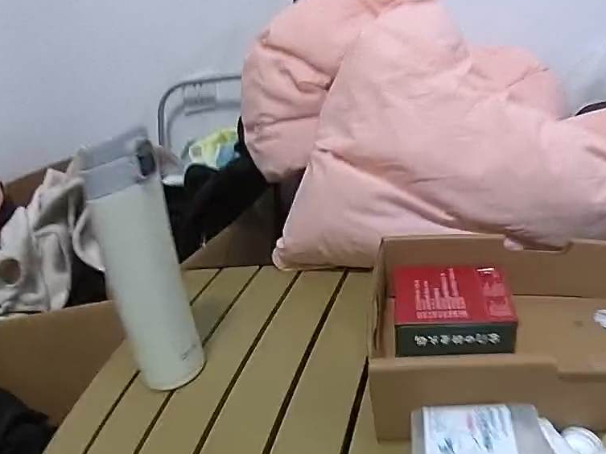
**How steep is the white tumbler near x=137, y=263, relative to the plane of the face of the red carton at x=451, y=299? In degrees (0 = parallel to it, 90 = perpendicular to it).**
87 degrees

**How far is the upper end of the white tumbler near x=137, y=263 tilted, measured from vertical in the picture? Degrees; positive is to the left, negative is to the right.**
13

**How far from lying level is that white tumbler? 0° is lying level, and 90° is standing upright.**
87 degrees

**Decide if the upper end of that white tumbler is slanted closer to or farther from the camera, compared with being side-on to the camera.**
closer

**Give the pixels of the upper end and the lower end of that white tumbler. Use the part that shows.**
x=115, y=136 and x=174, y=388

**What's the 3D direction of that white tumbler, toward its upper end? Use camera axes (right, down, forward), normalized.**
x=-0.08, y=-0.93, z=-0.36

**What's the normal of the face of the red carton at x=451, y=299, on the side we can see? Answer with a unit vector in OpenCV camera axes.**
x=-0.13, y=-0.92, z=-0.37

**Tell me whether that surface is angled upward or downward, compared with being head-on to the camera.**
up

